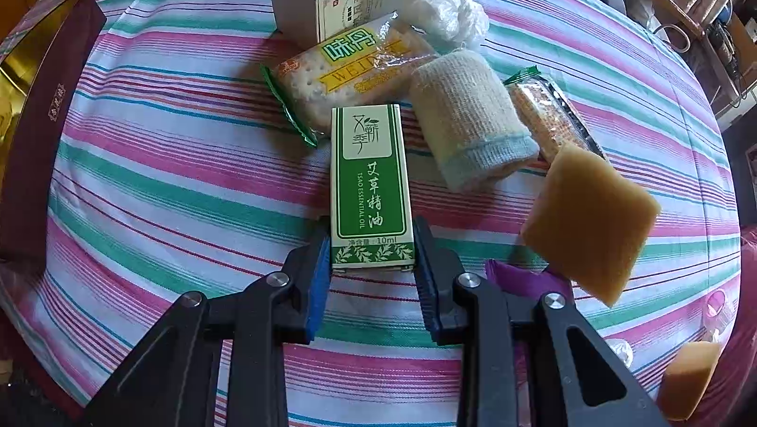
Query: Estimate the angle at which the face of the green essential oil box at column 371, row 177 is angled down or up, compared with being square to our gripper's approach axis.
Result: up by 44 degrees
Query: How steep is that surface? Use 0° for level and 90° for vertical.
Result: 8 degrees
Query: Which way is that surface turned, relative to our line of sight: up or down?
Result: up
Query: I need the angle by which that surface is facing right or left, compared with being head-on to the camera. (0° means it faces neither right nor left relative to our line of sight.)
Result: left by 3 degrees
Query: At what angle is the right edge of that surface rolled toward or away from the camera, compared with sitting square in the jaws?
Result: toward by 3 degrees
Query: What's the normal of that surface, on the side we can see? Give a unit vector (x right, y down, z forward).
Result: x=-0.02, y=-0.28, z=-0.96
